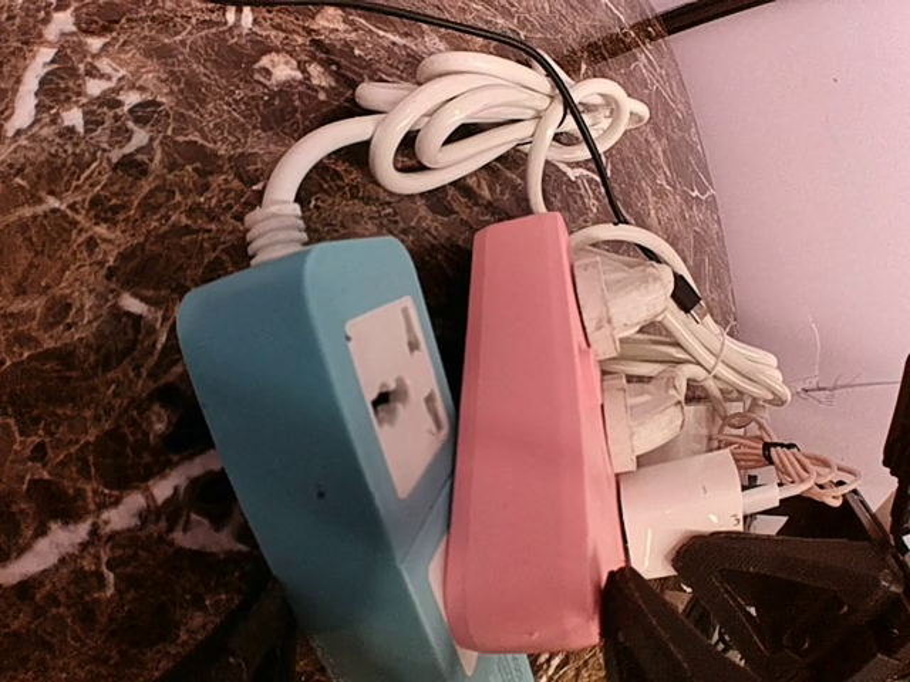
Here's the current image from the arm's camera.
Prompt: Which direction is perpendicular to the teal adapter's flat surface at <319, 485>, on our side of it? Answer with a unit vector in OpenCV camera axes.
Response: [-0.11, 0.16, -0.98]

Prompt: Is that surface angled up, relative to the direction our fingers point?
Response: Yep.

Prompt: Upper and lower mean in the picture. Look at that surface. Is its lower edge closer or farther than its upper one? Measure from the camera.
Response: Farther.

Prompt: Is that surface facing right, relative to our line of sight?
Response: Nope.

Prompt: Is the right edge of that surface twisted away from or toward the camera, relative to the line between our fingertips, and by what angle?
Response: Toward the camera by 7°.

